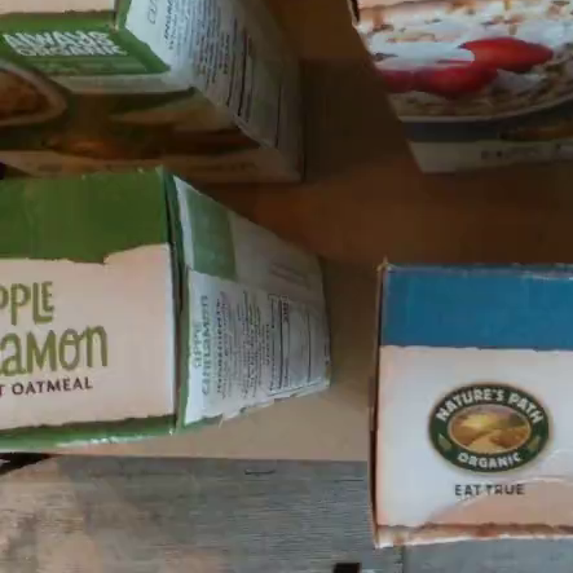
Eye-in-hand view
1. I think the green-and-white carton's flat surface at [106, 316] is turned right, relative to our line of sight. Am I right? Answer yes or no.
No
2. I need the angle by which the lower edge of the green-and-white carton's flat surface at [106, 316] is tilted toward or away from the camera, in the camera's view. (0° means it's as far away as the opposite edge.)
Toward by 4°
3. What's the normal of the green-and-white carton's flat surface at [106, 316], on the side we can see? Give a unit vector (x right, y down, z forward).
[-0.25, -0.10, -0.96]
